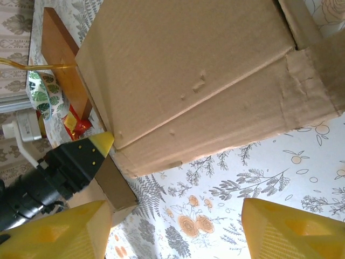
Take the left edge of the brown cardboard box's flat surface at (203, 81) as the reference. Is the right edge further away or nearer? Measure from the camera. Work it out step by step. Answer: Normal (right, down, forward): (-0.65, 0.31, -0.69)
Result: nearer
